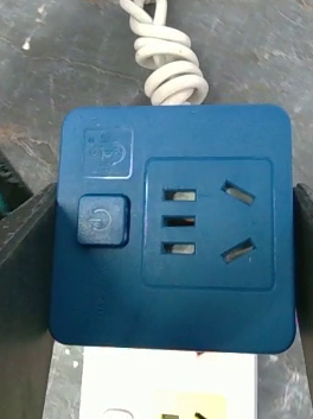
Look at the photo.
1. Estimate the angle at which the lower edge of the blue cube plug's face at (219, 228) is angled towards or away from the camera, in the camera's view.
3 degrees towards
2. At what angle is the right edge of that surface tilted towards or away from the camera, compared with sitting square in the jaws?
7 degrees towards
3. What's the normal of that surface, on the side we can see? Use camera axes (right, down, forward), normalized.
x=-0.18, y=-0.09, z=-0.98
